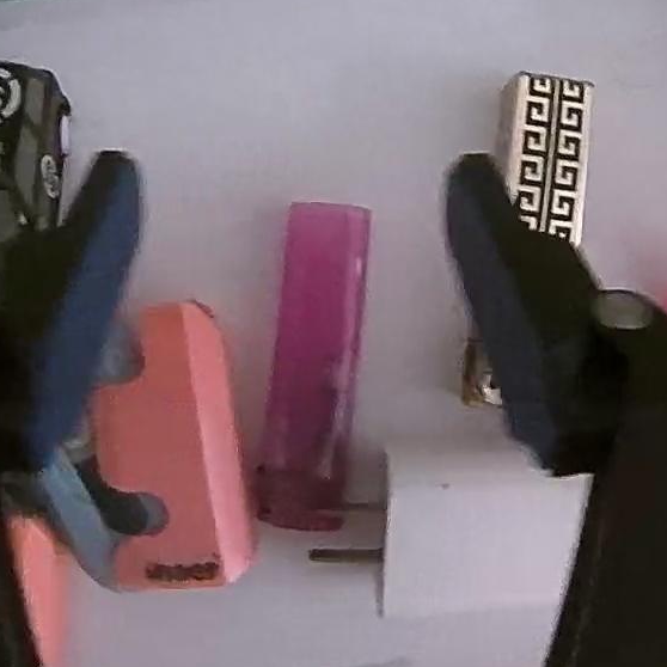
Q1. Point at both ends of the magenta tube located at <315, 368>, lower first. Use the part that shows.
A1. <290, 529> and <337, 204>

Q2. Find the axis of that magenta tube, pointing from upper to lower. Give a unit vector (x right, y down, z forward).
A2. x=-0.12, y=0.99, z=0.03

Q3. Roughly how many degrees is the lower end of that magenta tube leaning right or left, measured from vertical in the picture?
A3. 8 degrees left

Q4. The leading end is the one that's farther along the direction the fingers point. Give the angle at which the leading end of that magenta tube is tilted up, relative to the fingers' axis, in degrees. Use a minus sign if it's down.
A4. 50

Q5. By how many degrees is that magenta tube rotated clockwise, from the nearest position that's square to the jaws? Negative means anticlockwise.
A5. 10

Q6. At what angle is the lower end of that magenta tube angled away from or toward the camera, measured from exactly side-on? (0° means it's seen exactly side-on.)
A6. 5 degrees away

